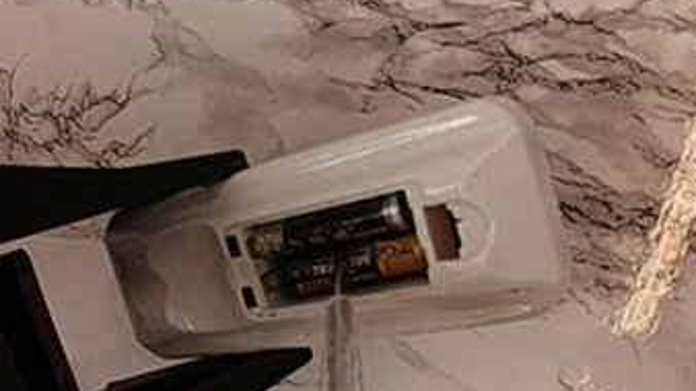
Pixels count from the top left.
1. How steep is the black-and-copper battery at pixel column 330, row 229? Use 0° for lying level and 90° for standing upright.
11 deg
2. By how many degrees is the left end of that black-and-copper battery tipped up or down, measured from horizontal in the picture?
Down by 12 deg
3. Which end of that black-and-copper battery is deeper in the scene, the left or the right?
Left
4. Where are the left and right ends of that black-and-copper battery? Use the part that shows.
column 249, row 246 and column 411, row 210
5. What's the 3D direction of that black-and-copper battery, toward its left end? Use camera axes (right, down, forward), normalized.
[-0.84, 0.21, 0.51]
